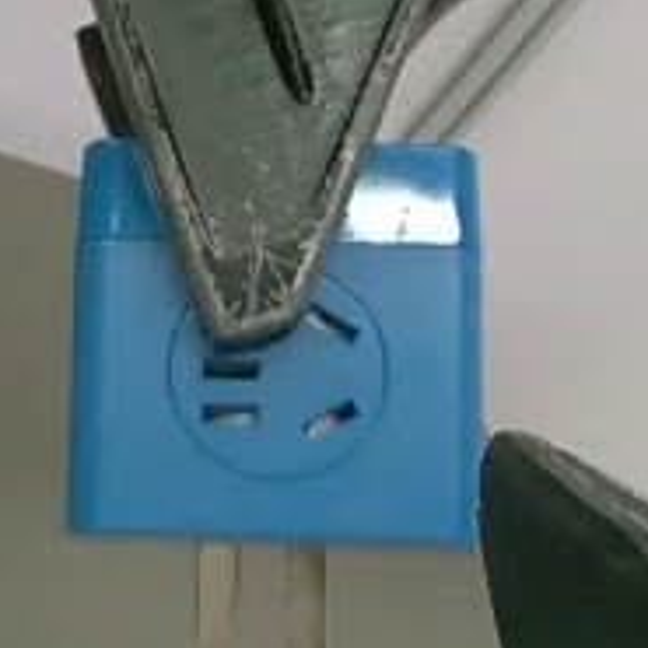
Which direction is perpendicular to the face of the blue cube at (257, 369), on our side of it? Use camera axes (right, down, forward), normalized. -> (0.17, -0.13, -0.98)
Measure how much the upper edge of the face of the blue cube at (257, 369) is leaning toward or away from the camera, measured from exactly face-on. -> 6 degrees away from the camera
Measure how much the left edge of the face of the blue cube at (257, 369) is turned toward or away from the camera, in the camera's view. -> 7 degrees toward the camera
